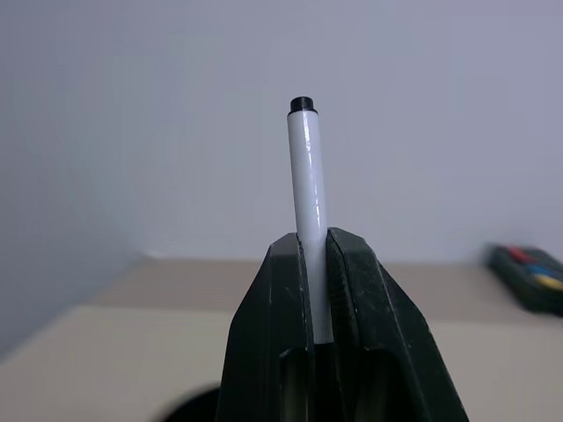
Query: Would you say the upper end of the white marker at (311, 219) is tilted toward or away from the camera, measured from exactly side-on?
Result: away from the camera
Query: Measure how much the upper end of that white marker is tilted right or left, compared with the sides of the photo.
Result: left by 6°
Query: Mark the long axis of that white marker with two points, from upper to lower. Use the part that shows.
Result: (299, 97) and (323, 343)
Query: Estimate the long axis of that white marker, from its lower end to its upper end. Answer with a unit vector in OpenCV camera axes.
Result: [-0.06, -0.94, 0.34]
